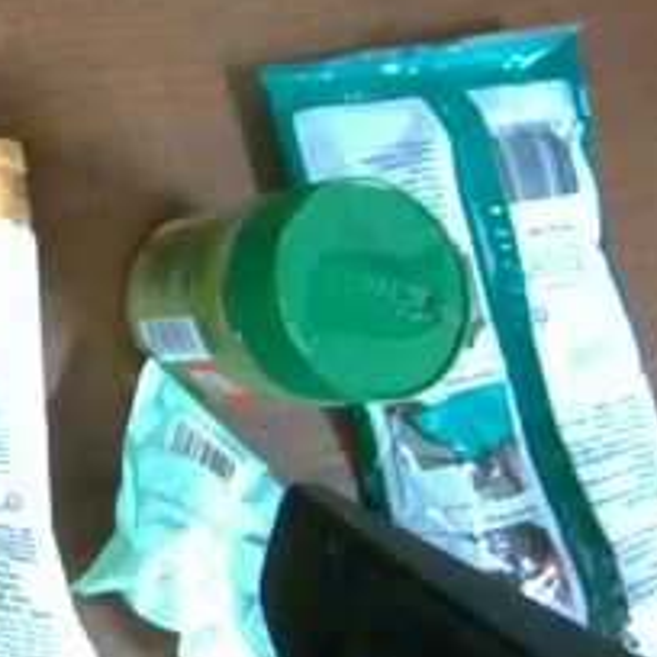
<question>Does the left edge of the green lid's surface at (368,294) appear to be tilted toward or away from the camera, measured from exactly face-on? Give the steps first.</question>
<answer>Normal (right, down, forward): [0.62, -0.05, -0.79]
Result: Toward</answer>
